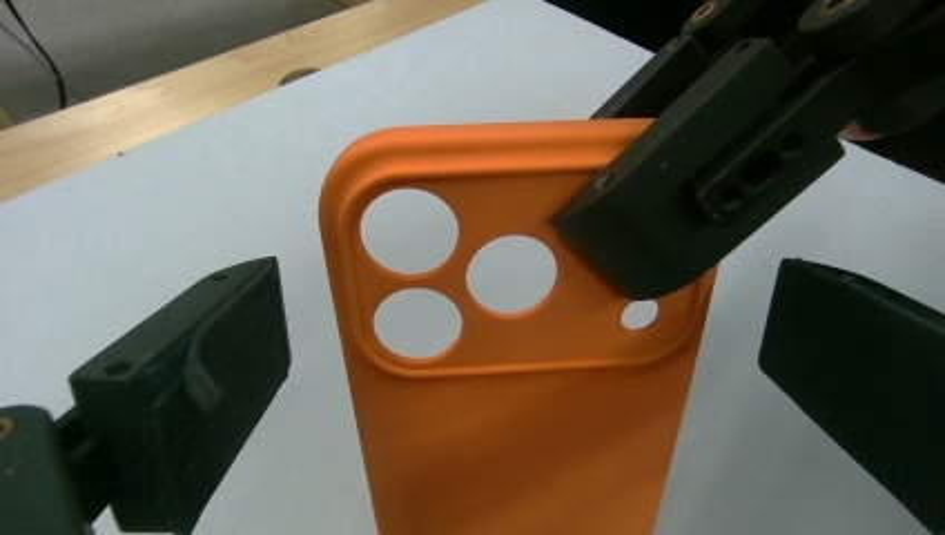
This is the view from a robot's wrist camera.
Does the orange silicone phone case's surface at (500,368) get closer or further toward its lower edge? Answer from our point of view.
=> further
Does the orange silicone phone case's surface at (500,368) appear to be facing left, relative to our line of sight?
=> no
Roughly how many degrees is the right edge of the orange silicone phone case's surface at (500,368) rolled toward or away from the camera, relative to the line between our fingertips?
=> 4° away
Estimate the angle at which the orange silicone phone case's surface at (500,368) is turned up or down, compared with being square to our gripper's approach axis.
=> 7° down
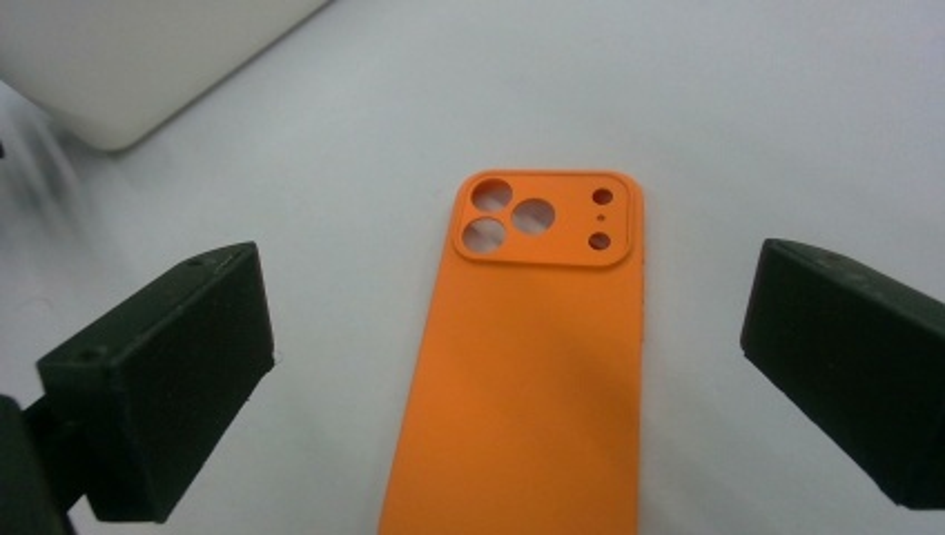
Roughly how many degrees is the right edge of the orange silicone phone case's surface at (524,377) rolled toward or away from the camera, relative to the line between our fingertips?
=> 12° toward
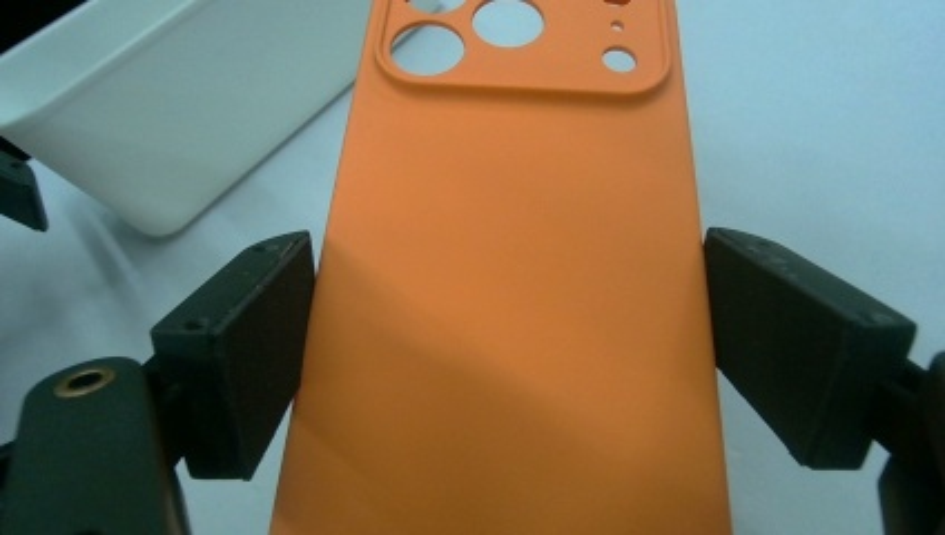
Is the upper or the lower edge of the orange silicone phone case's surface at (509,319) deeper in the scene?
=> upper
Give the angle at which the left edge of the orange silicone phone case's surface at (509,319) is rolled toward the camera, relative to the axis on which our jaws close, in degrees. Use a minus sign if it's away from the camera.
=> -3
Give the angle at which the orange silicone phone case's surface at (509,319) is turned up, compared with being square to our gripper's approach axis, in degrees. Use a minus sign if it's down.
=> 34
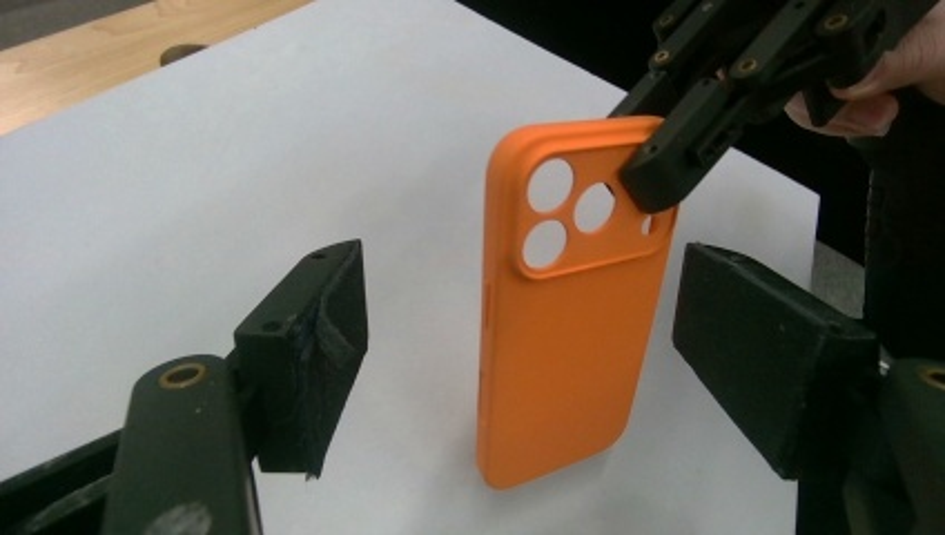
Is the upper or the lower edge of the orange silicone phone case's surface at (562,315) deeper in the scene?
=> lower
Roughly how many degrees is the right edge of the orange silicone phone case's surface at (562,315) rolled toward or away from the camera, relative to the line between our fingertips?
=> 24° away
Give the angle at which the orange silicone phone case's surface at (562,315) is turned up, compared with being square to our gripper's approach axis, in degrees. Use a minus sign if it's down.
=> -10
